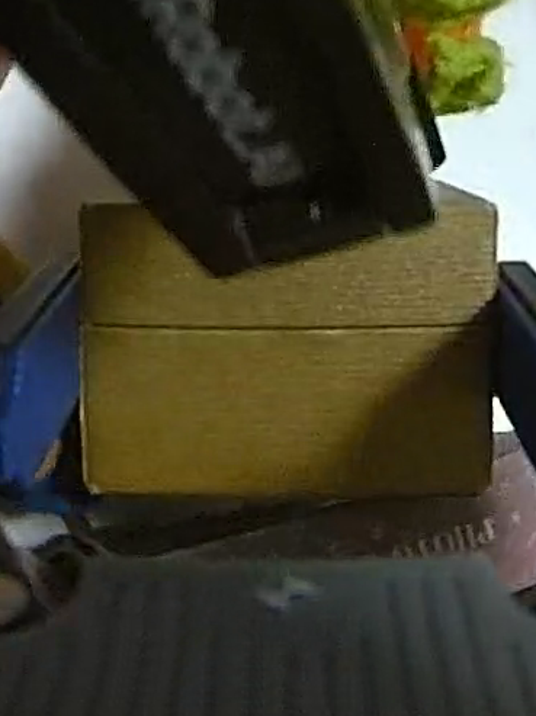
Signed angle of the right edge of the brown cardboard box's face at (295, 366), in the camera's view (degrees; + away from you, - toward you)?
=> 0
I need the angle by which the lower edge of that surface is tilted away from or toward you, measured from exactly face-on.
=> Away by 11°.
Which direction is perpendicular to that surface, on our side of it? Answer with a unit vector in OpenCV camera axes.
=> x=-0.03, y=0.18, z=-0.98
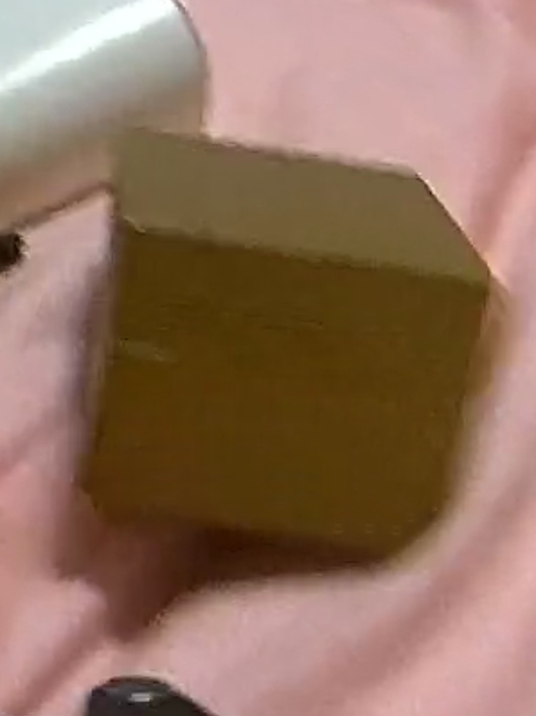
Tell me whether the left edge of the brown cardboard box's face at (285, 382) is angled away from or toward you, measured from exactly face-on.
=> Toward.
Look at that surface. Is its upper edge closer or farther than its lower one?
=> Closer.
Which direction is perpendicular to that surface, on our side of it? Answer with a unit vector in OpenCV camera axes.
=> x=0.12, y=0.40, z=-0.91
